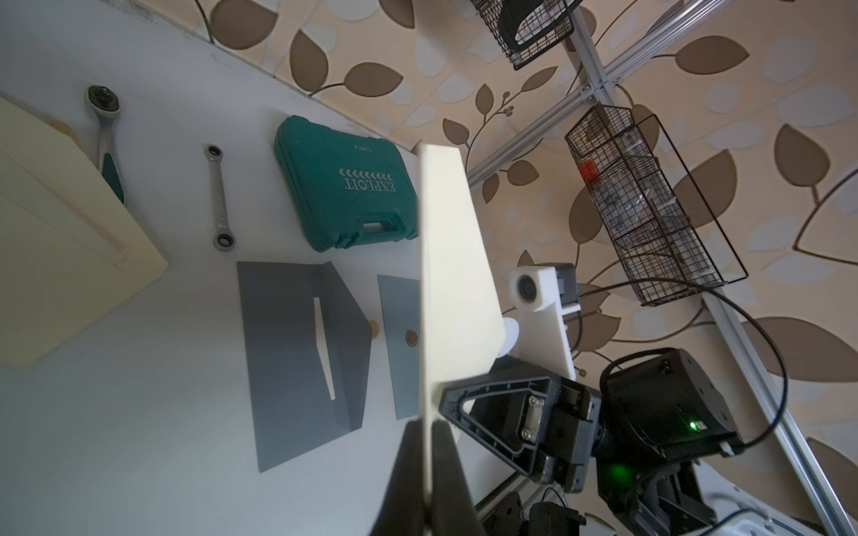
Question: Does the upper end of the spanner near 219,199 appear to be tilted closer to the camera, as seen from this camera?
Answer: no

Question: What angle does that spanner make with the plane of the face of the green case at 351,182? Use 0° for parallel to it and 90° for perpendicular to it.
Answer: 2 degrees

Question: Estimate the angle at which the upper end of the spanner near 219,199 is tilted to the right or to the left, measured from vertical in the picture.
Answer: 7 degrees left

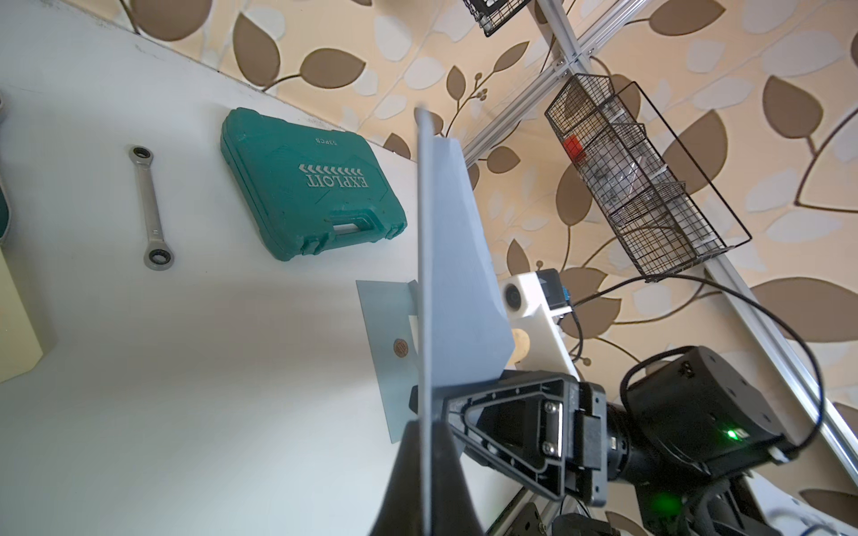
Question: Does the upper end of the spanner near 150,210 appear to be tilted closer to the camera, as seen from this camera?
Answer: no

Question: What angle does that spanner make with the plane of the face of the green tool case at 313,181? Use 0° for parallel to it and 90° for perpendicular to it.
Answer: 2 degrees

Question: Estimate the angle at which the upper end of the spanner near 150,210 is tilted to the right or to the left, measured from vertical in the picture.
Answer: 10 degrees left

